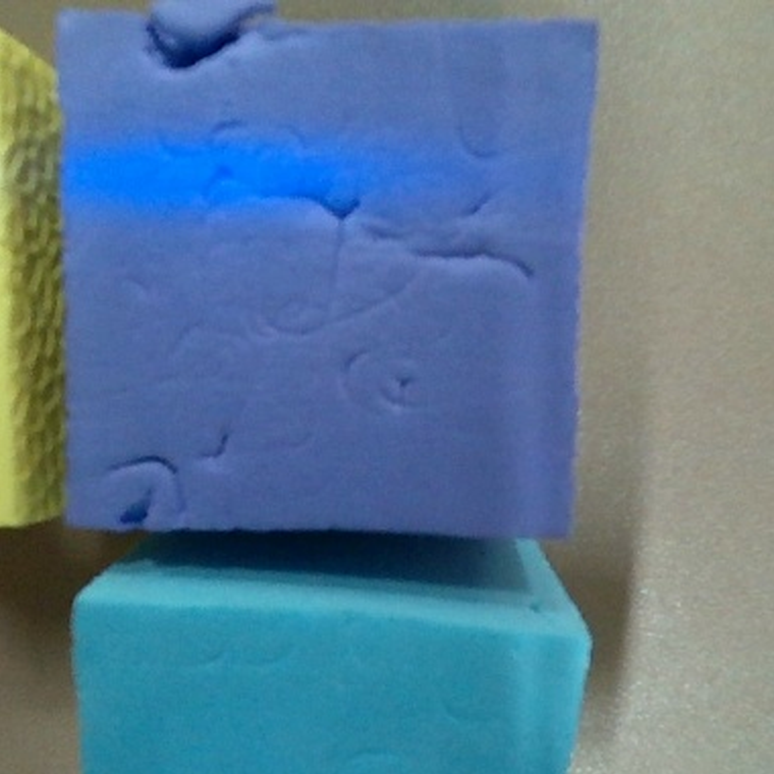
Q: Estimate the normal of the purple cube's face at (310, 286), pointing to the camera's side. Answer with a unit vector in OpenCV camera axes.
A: (-0.06, -0.03, -1.00)
